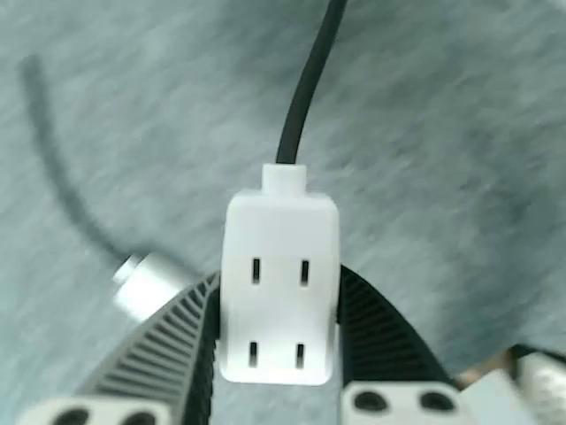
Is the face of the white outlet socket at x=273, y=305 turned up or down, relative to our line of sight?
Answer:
down
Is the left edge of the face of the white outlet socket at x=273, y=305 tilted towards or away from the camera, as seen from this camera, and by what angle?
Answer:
away by 3°
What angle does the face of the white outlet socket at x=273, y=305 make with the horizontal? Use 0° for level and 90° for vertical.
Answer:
14°
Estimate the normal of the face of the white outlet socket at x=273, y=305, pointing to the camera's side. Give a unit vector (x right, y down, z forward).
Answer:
x=-0.03, y=0.09, z=-1.00
